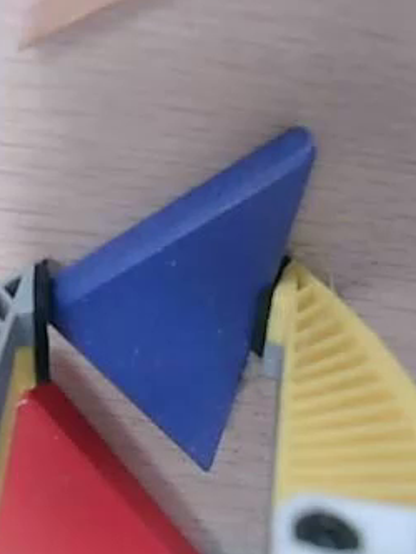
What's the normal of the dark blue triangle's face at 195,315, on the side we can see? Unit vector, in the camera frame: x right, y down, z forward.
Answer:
(0.13, 0.70, -0.71)
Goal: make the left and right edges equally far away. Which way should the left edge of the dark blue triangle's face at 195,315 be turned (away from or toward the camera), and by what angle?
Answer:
Turn it 10° away from the camera.
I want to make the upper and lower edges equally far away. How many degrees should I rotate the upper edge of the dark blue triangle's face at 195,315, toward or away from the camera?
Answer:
Turn it 47° away from the camera.
